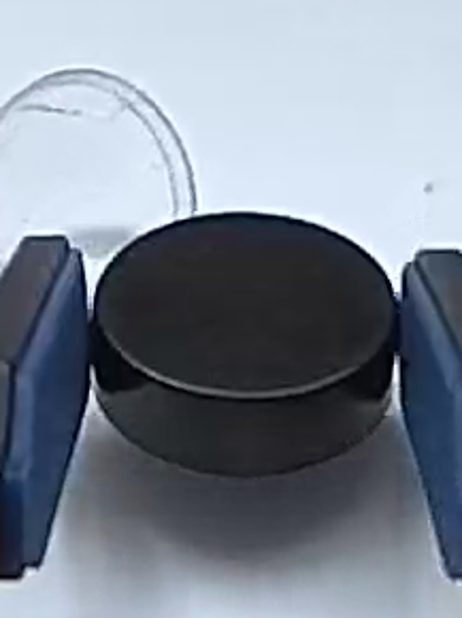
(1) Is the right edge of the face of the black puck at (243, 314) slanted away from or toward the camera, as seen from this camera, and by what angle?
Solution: 0°
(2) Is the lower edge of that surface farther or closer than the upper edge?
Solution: closer
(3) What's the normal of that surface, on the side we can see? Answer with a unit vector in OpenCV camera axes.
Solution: x=-0.01, y=-0.51, z=-0.86
